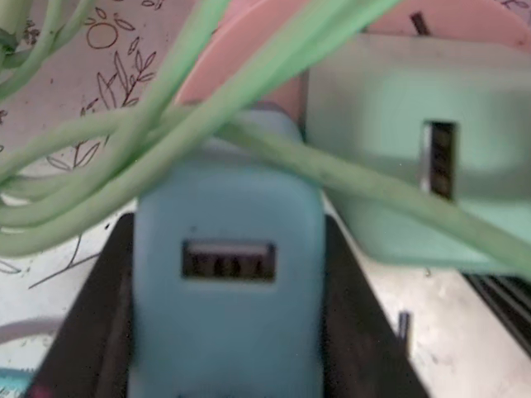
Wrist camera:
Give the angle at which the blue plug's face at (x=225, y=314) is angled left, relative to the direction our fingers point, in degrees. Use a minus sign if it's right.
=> 2
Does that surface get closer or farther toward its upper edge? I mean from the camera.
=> Closer.
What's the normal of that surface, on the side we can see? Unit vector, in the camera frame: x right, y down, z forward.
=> [0.04, 0.28, -0.96]
